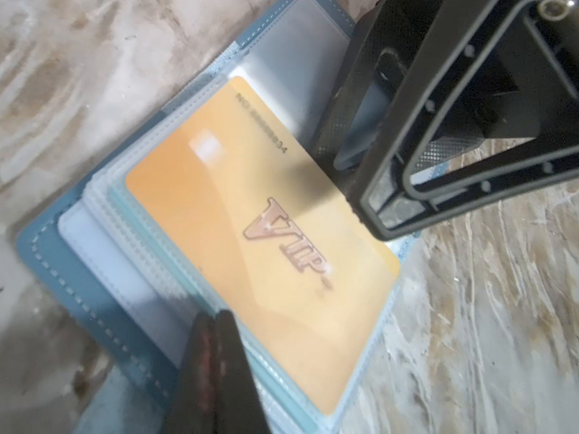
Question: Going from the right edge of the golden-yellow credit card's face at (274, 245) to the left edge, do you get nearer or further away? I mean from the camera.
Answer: nearer

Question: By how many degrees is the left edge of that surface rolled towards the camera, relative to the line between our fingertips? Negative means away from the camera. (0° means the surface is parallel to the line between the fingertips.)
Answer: 21

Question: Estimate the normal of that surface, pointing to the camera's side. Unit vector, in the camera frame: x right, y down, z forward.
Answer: x=0.55, y=-0.15, z=-0.83

